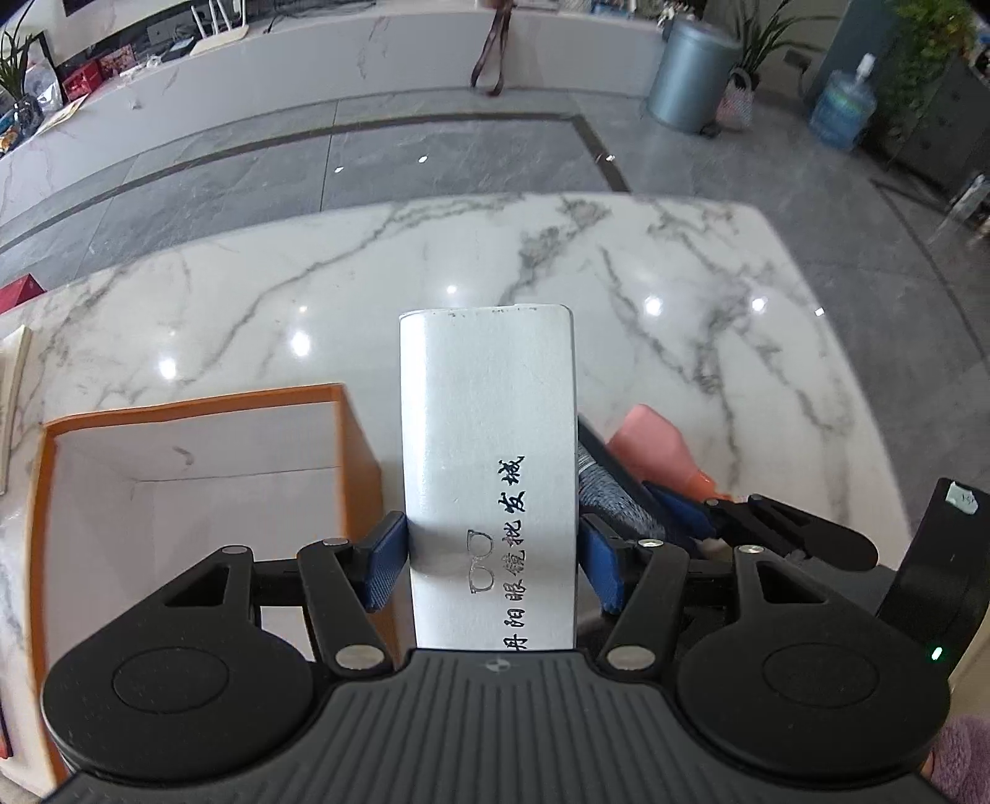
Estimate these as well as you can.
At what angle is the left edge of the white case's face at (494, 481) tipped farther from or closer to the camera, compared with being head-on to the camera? 5° farther
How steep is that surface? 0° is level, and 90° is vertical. 27°
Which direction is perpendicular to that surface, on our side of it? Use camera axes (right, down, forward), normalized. (-0.08, -0.01, -1.00)
